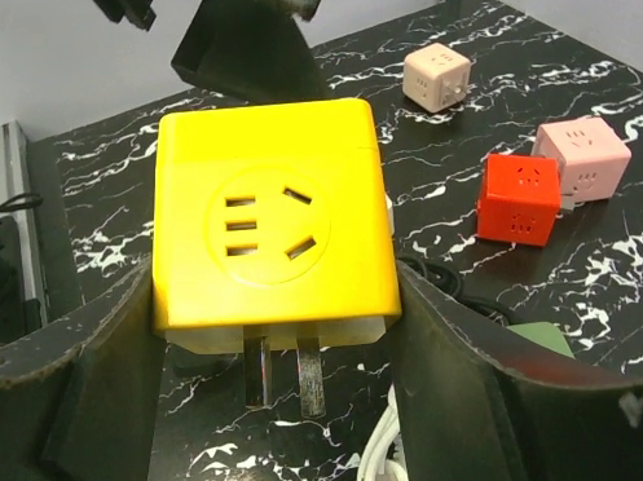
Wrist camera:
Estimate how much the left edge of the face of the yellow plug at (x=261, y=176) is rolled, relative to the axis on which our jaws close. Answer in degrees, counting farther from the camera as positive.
2

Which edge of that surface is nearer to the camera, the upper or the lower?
the lower edge

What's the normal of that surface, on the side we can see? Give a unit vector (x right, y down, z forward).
(0.02, -0.31, -0.95)

